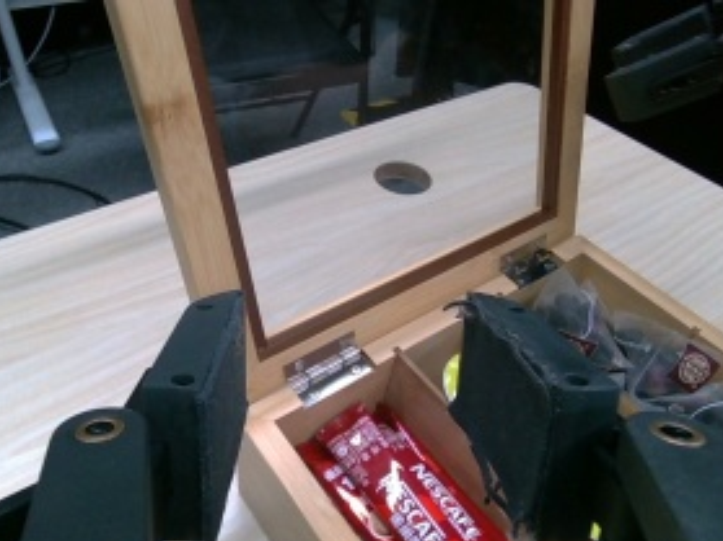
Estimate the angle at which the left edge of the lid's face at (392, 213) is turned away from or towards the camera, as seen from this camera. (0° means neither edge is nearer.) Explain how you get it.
Normal (right, down, forward): x=0.64, y=0.20, z=-0.74
Result: 43° towards
